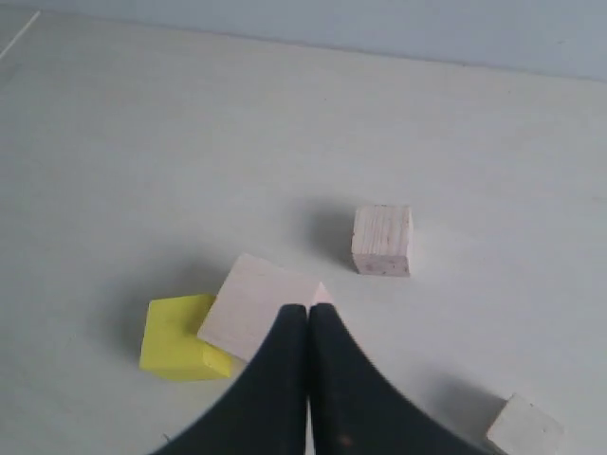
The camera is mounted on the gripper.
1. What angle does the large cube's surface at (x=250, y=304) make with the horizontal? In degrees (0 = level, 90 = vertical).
0 degrees
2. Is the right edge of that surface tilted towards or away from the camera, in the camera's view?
towards the camera
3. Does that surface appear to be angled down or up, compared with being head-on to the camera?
up
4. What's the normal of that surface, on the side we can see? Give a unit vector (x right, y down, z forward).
(-0.25, -0.45, -0.85)
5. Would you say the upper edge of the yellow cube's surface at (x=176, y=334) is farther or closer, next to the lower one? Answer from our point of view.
farther
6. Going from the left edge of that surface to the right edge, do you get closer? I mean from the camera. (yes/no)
yes
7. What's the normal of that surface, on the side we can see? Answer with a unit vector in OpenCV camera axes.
(-0.29, -0.46, -0.84)
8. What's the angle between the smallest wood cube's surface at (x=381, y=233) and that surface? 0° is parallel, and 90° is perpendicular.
2 degrees
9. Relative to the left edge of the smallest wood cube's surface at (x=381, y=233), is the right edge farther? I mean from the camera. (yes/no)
no
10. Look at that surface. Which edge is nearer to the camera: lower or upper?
the lower edge
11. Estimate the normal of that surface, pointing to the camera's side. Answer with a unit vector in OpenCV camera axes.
(-0.27, -0.47, -0.84)
